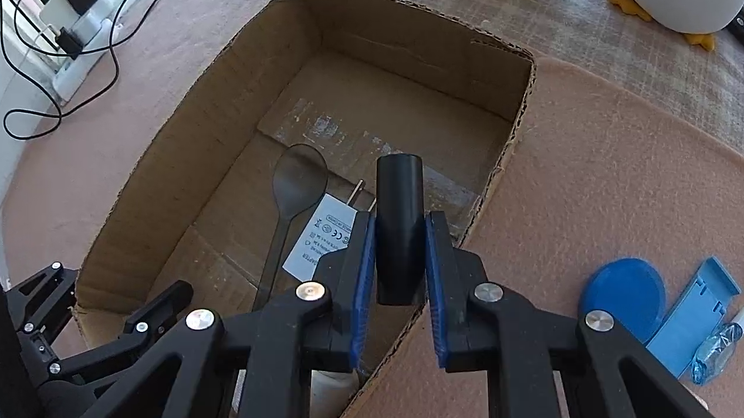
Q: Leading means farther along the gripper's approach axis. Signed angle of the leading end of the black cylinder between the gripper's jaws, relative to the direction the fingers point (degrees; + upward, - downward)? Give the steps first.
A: Ends: upper <401, 153>; lower <400, 305>
Axis, lower to upper (right, down, forward): [0.02, -0.99, 0.10]
Fingers: [0.07, -0.46, 0.88]
Result: 57
